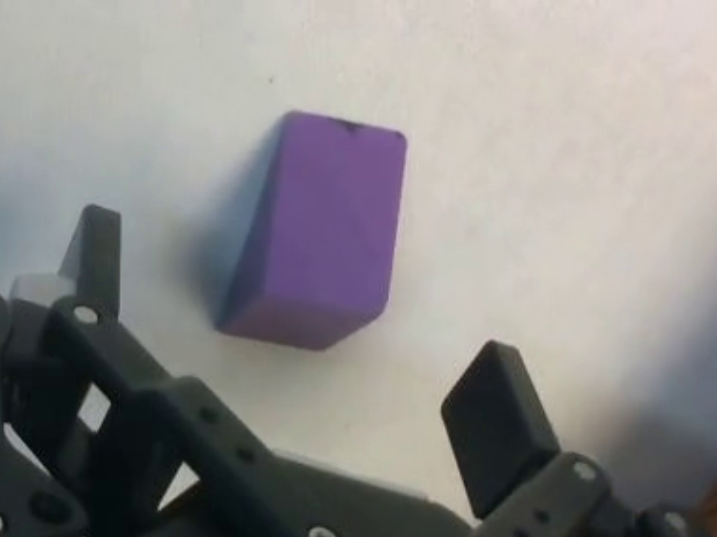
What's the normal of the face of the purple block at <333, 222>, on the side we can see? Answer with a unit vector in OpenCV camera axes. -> x=0.32, y=-0.16, z=-0.93
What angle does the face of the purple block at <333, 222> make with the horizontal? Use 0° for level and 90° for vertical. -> 39°
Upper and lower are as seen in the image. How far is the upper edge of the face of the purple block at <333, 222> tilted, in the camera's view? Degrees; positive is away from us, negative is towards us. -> 12
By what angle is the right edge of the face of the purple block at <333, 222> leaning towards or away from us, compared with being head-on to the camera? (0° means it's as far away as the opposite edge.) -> 18° away from us
